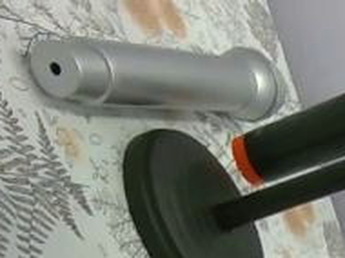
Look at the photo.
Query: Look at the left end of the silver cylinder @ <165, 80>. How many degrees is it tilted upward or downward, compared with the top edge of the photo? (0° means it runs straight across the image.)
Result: 4° upward
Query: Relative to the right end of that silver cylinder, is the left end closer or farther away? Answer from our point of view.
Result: closer
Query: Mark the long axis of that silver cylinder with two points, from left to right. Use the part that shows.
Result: <30, 69> and <283, 88>
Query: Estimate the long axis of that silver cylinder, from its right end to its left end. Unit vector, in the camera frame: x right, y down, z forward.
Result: x=-0.52, y=0.06, z=-0.85
